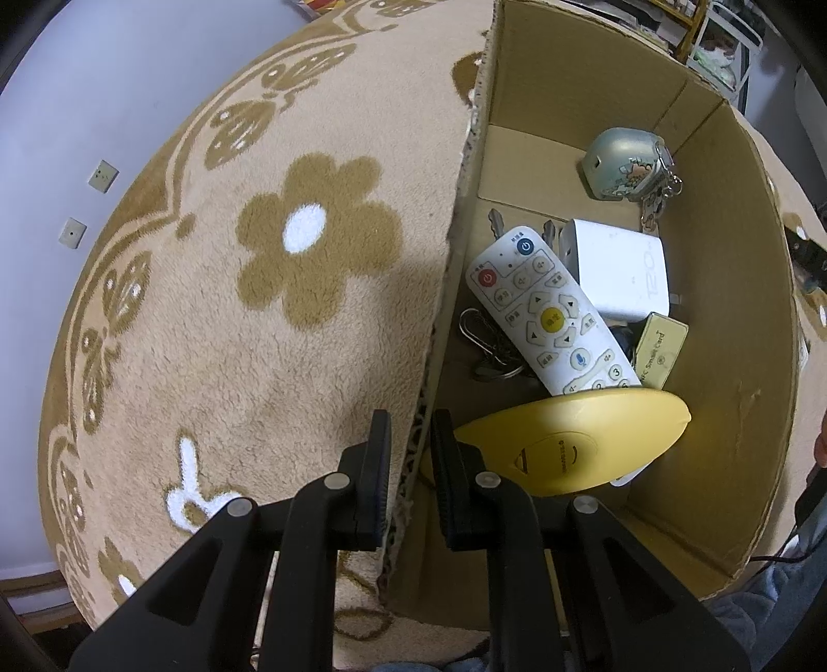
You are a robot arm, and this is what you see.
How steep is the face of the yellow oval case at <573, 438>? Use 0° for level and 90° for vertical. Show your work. Normal (right, down, forward): [-0.23, 0.02, -0.97]
Up: [-0.09, -0.16, -0.98]
Result: 13 degrees
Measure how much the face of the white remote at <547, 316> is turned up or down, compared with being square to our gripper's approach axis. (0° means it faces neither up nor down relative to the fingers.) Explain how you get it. Normal (right, down, forward): [-0.22, -0.01, -0.97]
Fingers: [-0.02, -0.26, 0.97]
Result: up by 15 degrees
